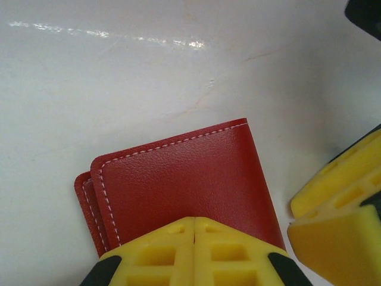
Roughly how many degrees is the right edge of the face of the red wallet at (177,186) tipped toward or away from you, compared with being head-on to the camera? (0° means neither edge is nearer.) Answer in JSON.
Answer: {"direction": "away", "degrees": 13}
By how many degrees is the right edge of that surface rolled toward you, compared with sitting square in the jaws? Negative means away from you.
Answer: -17
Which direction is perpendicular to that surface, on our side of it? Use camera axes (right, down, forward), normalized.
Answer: x=0.27, y=-0.07, z=-0.96
